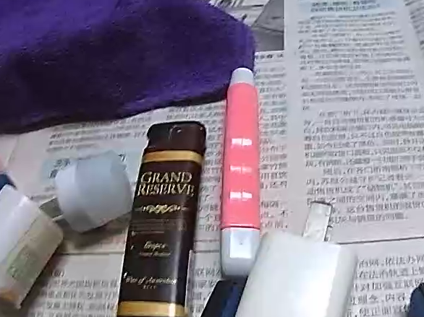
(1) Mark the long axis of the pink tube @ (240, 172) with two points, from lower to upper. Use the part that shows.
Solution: (240, 277) and (245, 68)
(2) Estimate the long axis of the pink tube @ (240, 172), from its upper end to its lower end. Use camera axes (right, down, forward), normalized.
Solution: (-0.06, 0.81, -0.59)
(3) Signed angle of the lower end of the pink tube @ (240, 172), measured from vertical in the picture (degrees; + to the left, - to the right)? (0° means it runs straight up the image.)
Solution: 1
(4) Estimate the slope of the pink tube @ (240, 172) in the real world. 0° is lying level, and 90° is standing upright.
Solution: 3°
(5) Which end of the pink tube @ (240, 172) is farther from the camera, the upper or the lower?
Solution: the upper end
